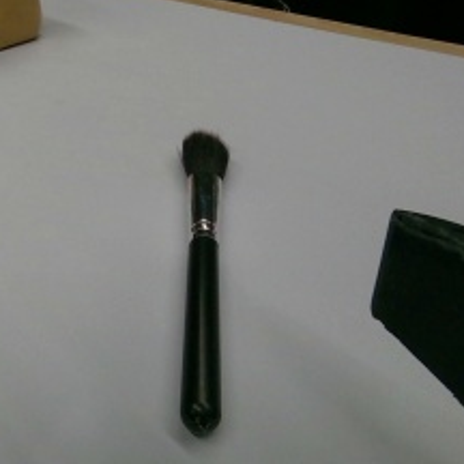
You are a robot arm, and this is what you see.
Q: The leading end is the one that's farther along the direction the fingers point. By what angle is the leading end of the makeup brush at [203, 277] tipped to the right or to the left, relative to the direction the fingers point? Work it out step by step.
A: Ends: upper [206, 131]; lower [198, 435]
Axis, lower to upper (right, down, forward): (-0.02, -0.67, 0.74)
Fingers: (-0.25, -0.36, 0.90)
Result: right by 11 deg
